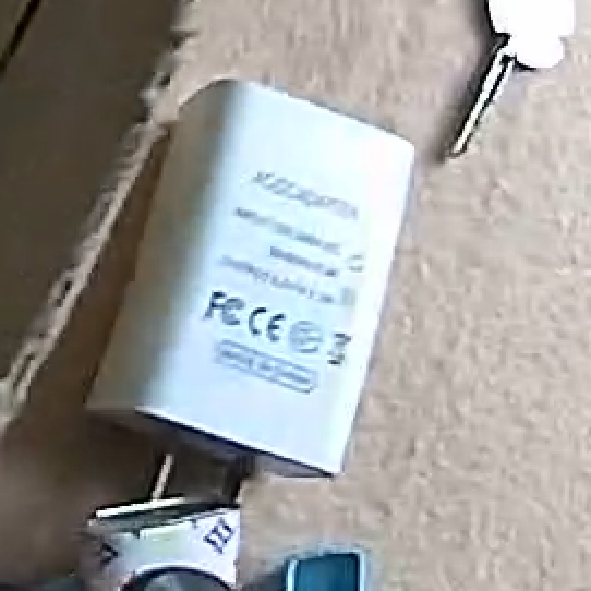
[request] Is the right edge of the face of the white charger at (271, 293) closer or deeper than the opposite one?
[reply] deeper
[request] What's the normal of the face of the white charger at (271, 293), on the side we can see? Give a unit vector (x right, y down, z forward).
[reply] (0.45, -0.10, -0.89)
